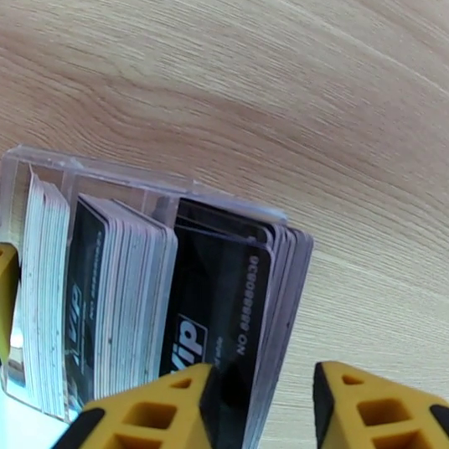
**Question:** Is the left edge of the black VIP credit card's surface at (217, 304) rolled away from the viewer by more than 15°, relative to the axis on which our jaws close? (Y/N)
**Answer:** Y

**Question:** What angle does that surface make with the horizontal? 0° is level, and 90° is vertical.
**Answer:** 45°

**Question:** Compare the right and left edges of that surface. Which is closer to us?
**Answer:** Right

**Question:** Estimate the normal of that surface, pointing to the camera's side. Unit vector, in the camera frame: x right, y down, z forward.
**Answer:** (-0.56, -0.05, -0.83)

